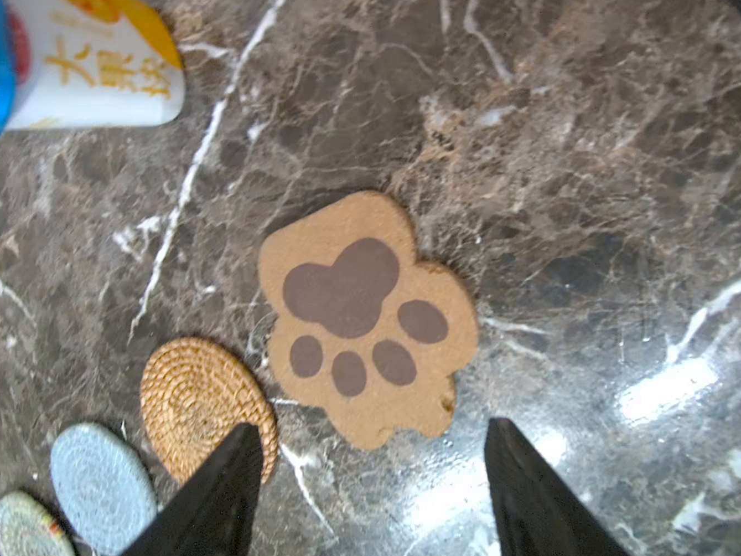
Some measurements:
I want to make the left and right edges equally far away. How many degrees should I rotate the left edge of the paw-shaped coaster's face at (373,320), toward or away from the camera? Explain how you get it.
Normal (right, down, forward): [-0.33, 0.28, -0.90]
Result: Turn it 20° toward the camera.

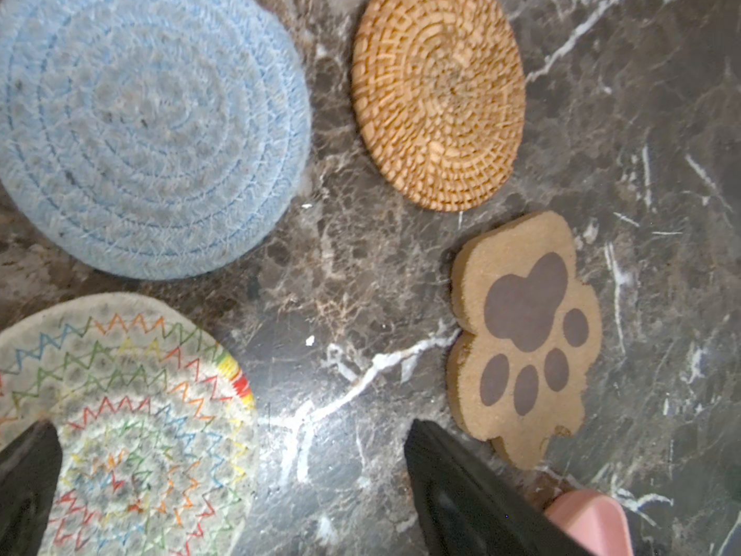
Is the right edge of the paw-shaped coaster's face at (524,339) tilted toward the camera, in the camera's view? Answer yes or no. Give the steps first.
Normal (right, down, forward): [0.66, 0.09, -0.74]
Result: No.

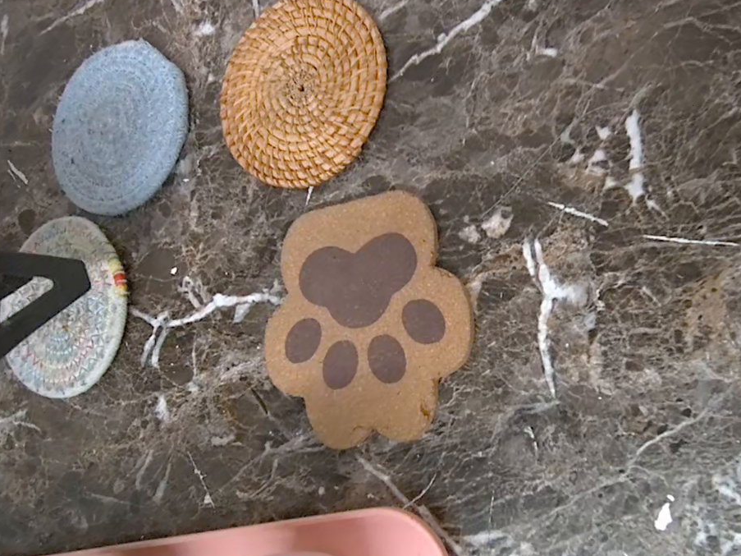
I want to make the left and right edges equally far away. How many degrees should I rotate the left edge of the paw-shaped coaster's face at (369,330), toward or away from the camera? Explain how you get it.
Normal (right, down, forward): [-0.45, -0.15, -0.88]
Result: Turn it 27° toward the camera.

